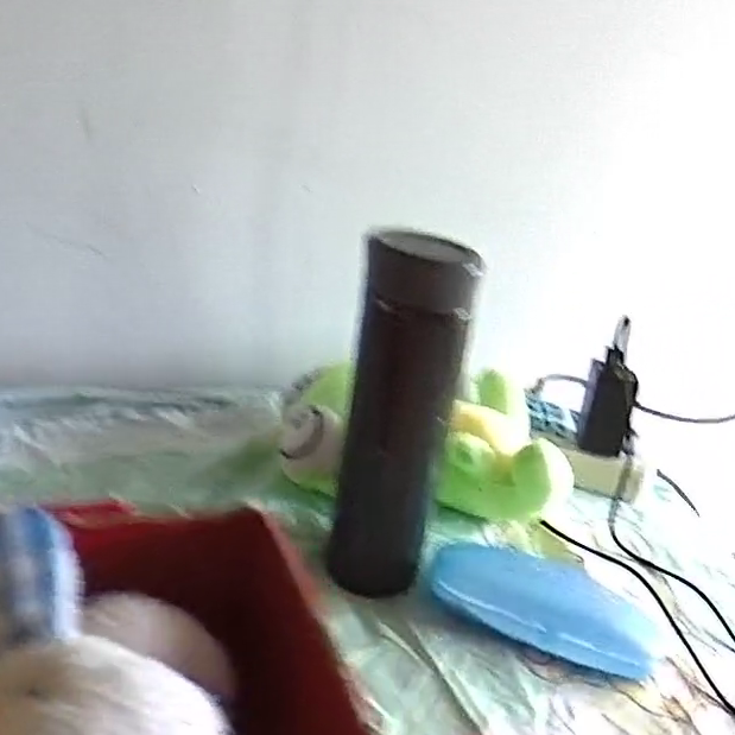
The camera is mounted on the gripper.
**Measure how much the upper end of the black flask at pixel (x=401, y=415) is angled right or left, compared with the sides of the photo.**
Right by 10 degrees.

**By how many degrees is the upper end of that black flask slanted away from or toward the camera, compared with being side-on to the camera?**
Toward by 24 degrees.

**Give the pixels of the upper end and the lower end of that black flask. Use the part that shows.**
(x=428, y=234) and (x=365, y=595)

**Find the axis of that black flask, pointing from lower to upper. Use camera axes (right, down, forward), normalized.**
(0.16, -0.92, -0.35)

